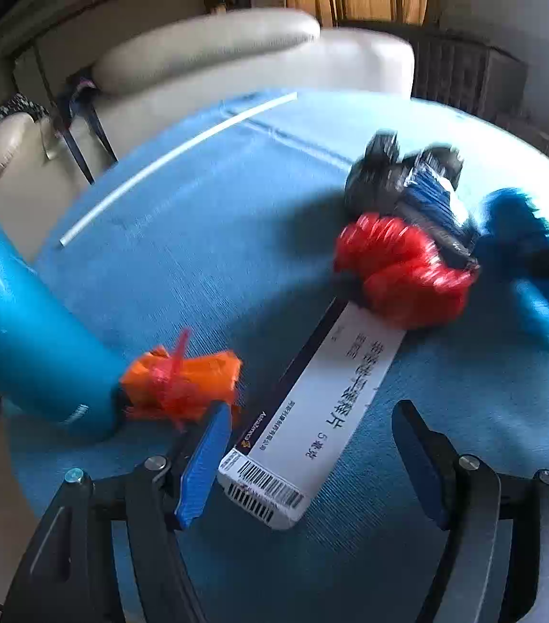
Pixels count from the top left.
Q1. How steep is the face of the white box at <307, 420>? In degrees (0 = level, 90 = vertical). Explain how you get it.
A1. Normal (right, down, forward): x=-0.13, y=-0.58, z=-0.81
Up: x=-0.15, y=-0.58, z=-0.80
Result: 1°

